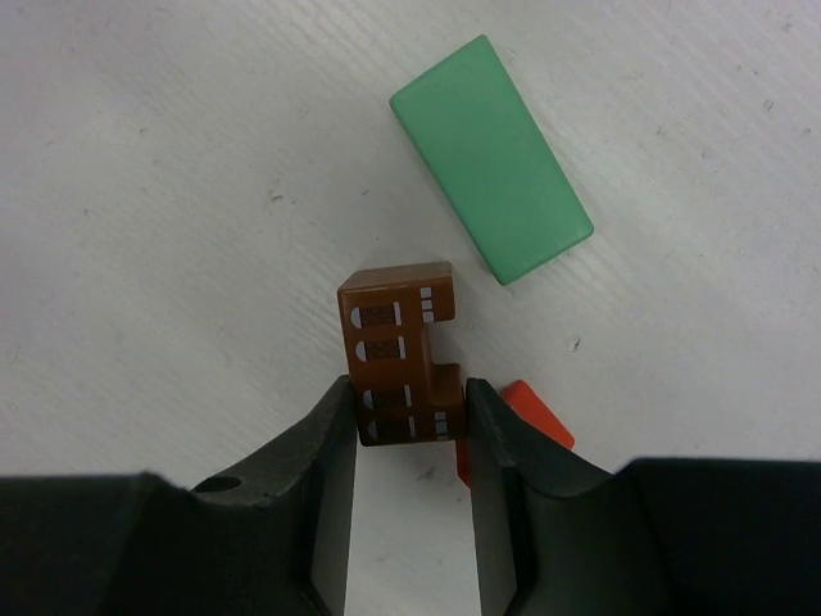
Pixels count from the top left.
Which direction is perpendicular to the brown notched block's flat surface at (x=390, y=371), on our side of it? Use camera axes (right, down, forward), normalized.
x=-0.07, y=0.25, z=-0.96
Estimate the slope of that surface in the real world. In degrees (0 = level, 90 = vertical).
1 degree
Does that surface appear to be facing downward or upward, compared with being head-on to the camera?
down
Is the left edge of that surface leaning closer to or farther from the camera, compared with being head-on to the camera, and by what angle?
7 degrees farther
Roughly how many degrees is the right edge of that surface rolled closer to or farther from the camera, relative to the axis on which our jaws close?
3 degrees closer
